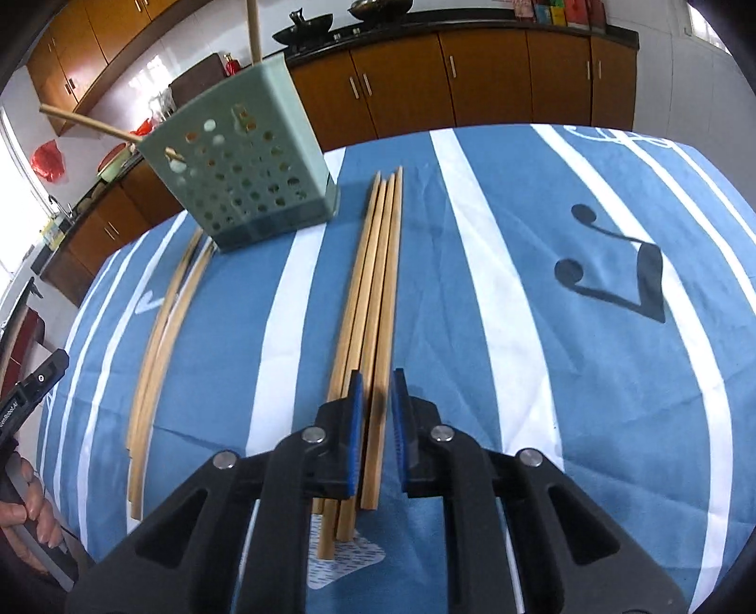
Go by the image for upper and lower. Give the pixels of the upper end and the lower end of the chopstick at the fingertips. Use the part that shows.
(400,167) and (367,509)
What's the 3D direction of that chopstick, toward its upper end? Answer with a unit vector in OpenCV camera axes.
x=0.10, y=-0.82, z=0.56
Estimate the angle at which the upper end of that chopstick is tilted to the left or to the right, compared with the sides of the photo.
to the right by 5 degrees
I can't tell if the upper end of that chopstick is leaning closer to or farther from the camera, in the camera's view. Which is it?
farther from the camera
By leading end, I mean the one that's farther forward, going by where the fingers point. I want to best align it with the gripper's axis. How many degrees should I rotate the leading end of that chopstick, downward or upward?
turn it downward by 41 degrees
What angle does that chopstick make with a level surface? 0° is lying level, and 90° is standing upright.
0 degrees
